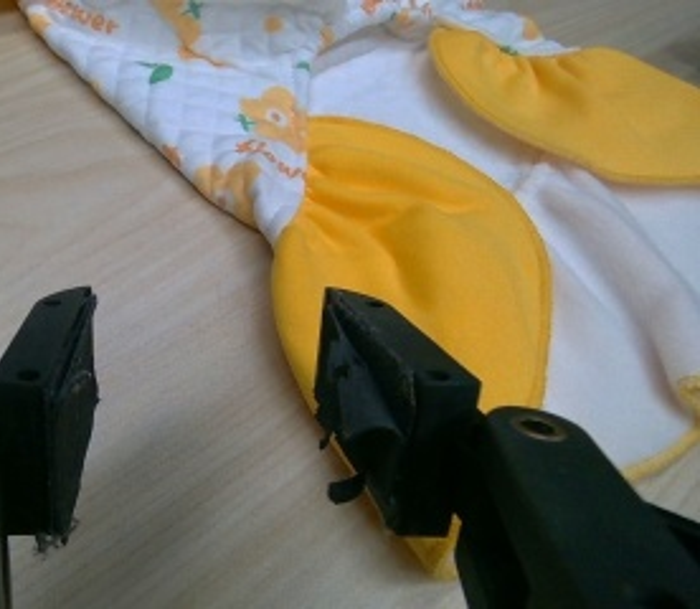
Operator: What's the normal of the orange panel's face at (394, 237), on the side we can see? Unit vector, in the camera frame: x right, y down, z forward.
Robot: (0.29, -0.53, -0.80)
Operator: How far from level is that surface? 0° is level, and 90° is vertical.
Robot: 5°
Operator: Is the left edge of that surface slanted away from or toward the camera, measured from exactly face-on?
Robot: toward
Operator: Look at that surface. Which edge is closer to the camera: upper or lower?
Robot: lower
